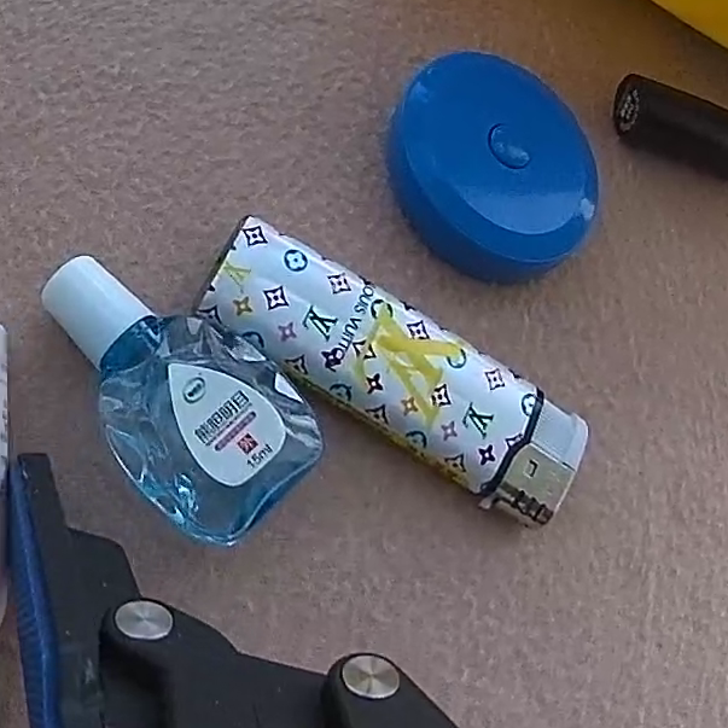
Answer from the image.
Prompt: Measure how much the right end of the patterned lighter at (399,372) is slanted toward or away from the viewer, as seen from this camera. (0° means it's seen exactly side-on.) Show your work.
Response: Ends: right (570,490); left (218,261)
Axis, left to right (right, down, forward): x=0.85, y=0.51, z=0.15
Result: away by 12°

